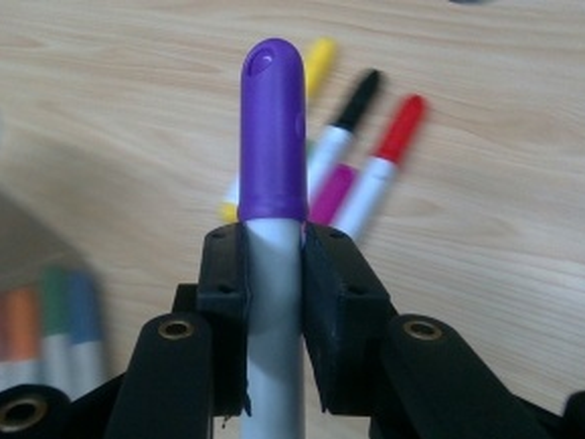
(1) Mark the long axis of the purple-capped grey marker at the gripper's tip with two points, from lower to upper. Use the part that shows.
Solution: [272, 221] and [274, 39]
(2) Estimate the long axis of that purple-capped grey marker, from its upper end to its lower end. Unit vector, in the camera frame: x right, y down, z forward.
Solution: [0.00, 0.98, -0.20]
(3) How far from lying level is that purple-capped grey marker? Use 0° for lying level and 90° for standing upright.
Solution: 11°
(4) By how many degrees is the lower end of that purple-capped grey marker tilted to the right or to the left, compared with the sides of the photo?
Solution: 1° to the left
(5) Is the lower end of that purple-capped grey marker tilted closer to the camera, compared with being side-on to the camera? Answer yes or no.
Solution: yes
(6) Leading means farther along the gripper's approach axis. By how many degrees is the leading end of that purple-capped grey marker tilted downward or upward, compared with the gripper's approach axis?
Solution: 65° upward
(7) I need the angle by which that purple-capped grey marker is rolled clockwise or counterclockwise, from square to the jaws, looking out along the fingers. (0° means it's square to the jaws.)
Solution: 1° clockwise
